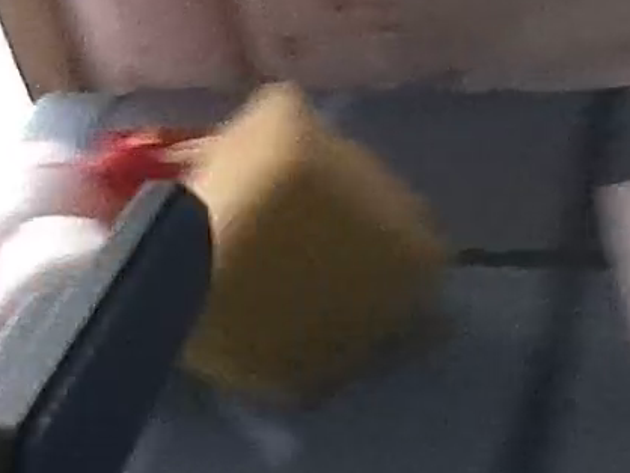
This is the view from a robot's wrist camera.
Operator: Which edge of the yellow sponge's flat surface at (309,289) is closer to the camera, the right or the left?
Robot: left
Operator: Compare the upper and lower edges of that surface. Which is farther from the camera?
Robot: lower
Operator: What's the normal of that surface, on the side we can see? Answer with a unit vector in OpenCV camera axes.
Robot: (0.29, 0.54, -0.79)
